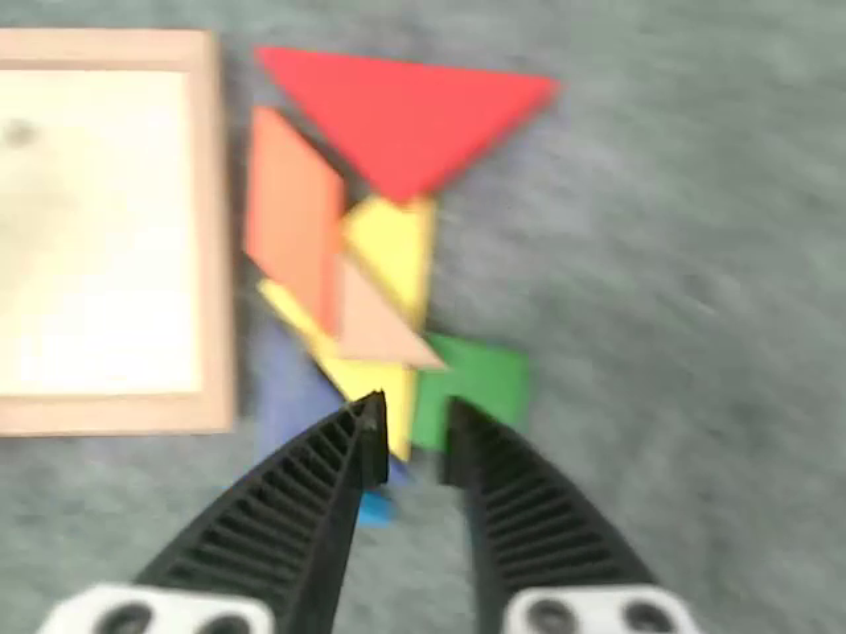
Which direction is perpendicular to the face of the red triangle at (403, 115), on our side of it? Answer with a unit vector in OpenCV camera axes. (0.01, -0.04, -1.00)
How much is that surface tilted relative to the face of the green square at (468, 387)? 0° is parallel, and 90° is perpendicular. 6°
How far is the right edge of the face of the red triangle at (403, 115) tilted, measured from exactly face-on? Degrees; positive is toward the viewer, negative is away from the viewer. 2
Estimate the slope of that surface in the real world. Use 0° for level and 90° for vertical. 6°
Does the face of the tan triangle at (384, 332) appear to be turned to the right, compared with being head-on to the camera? nope
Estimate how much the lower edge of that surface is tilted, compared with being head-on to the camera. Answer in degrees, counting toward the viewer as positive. -3
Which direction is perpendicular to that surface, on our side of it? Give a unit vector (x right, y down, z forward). (-0.15, 0.02, -0.99)
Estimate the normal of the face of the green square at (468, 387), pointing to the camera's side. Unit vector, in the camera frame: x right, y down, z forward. (0.05, 0.05, -1.00)
